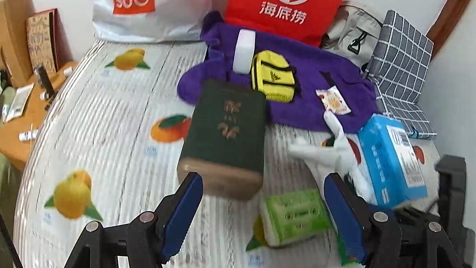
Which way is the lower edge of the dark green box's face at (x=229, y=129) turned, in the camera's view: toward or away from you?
toward
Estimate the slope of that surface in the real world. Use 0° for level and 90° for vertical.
0°
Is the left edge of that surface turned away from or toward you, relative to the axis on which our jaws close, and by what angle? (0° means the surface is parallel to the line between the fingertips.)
toward by 16°
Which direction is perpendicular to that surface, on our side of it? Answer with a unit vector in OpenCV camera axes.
(0.20, -0.55, -0.81)
